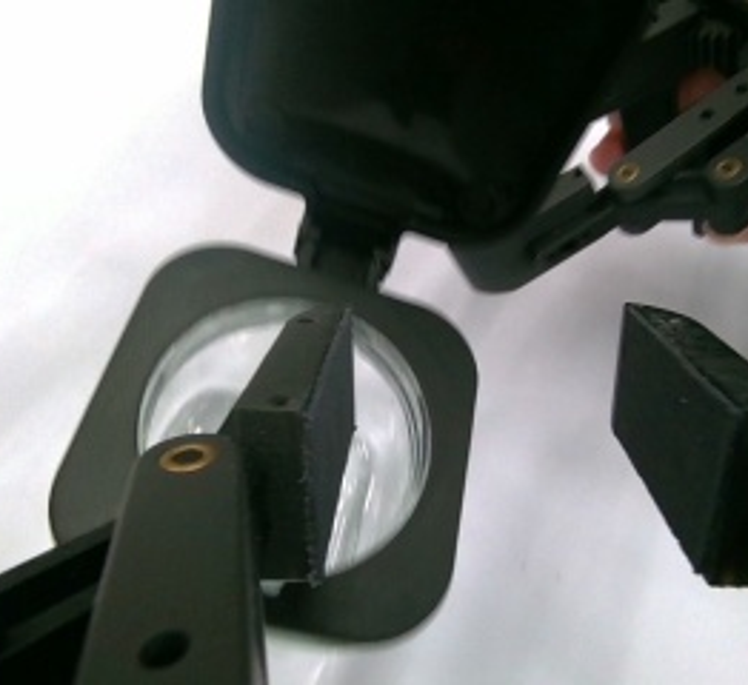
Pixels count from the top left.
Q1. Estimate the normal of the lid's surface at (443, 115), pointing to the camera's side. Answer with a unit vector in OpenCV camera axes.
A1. [-0.18, 0.71, -0.68]

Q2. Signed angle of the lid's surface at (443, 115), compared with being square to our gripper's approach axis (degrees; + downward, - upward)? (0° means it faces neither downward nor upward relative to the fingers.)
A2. 28

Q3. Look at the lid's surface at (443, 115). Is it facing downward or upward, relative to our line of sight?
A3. Downward

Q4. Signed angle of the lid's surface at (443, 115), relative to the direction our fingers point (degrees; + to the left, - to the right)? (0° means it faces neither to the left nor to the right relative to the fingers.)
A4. 8

